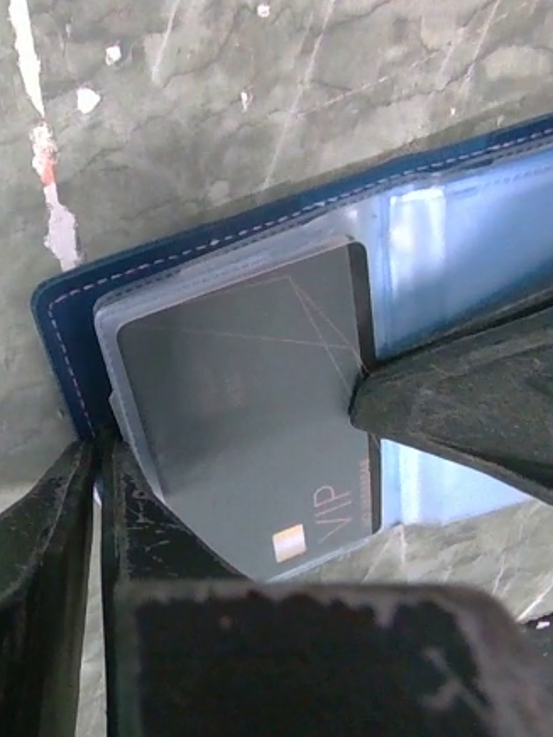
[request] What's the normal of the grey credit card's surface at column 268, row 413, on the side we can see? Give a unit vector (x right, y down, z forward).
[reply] x=0.42, y=0.41, z=-0.81
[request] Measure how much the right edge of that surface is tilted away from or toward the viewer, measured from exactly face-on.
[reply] 28° away from the viewer
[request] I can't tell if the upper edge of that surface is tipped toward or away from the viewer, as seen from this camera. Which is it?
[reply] toward the viewer
